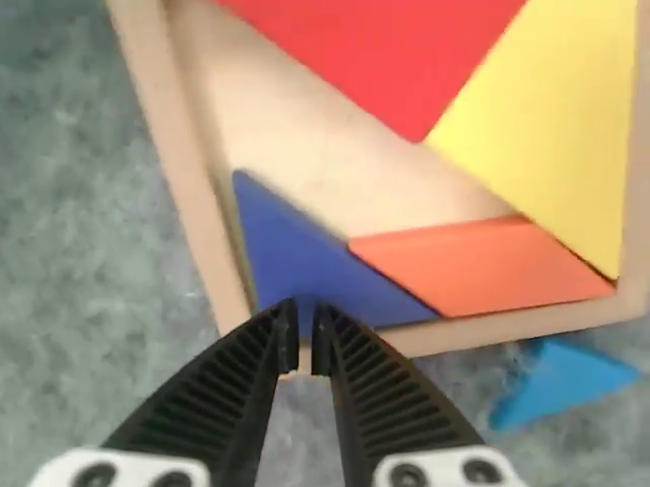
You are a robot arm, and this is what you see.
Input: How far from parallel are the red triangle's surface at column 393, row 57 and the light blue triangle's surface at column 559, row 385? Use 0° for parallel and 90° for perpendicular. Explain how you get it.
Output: Normal (right, down, forward): x=0.05, y=0.40, z=-0.92
Other normal: x=-0.01, y=0.33, z=-0.94
Result: 5°
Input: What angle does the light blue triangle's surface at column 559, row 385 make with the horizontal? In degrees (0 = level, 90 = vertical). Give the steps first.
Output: Normal (right, down, forward): x=-0.01, y=0.33, z=-0.94
Up: x=0.05, y=0.40, z=-0.91
Result: 6°
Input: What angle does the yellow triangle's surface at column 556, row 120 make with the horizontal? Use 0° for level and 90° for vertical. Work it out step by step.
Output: Normal (right, down, forward): x=0.09, y=0.40, z=-0.91
Up: x=0.05, y=0.40, z=-0.91
Result: 2°
